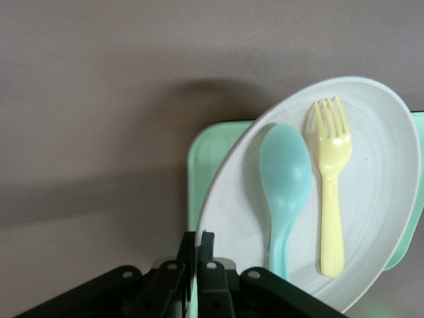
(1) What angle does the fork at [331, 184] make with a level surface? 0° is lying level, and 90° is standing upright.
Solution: 3°
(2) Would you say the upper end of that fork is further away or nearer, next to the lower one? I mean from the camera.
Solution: nearer
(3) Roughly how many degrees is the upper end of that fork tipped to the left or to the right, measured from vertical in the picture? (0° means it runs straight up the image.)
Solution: 2° right
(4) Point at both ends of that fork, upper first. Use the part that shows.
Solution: [333, 96] and [328, 277]
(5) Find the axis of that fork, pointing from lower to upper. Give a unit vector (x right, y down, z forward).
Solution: [-0.14, -0.93, -0.34]
